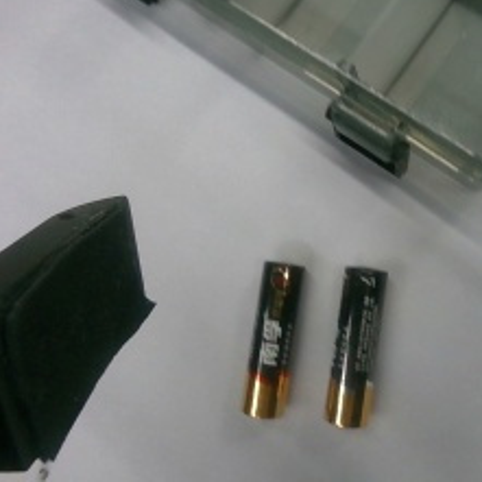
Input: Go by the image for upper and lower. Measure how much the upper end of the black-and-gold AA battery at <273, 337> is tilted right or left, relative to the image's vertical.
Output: right by 8 deg
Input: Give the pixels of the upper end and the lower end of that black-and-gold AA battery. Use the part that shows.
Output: <283, 263> and <263, 418>
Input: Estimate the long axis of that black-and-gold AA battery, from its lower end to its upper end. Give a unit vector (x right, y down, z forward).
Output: (0.13, -0.99, 0.00)
